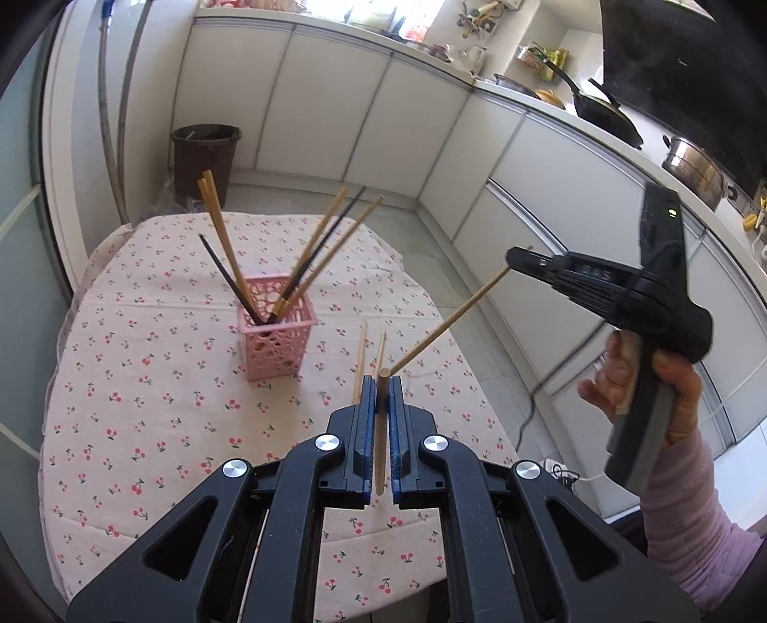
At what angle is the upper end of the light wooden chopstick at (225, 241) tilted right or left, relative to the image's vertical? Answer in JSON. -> {"direction": "left", "degrees": 20}
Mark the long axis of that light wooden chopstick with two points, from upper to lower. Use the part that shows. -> (203, 172) and (253, 309)
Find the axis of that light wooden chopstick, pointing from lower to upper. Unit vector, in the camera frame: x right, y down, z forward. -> [-0.21, -0.85, -0.49]
